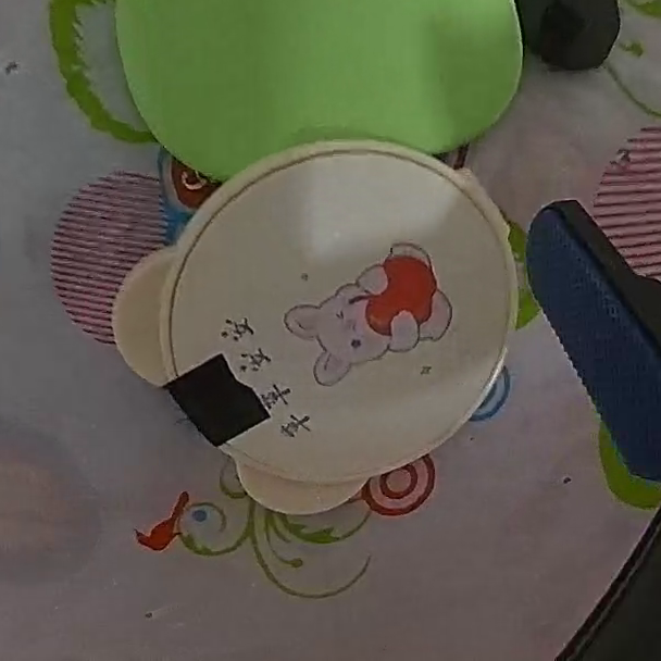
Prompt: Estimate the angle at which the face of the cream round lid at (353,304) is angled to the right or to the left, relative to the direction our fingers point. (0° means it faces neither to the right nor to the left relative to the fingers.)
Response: 7° right

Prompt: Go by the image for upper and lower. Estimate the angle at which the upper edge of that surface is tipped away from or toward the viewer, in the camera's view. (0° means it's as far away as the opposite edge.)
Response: 12° toward

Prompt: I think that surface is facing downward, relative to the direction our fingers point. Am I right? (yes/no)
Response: no

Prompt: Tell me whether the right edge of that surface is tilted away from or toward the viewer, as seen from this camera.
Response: away

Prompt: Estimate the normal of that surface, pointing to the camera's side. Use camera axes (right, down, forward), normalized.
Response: x=0.23, y=0.25, z=-0.94

